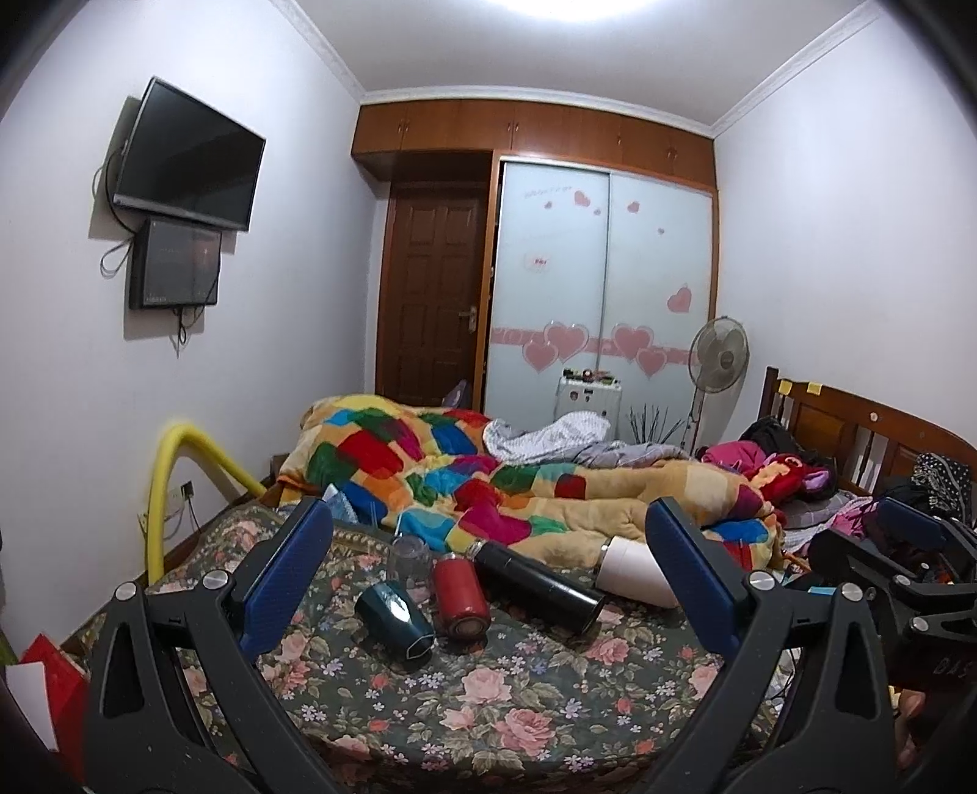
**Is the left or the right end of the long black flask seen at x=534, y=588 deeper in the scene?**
the left end

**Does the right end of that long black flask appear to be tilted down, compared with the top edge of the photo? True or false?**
true

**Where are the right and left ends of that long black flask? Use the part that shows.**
x=595, y=622 and x=474, y=550

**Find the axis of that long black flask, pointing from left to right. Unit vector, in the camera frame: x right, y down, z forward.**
[0.73, 0.25, -0.64]

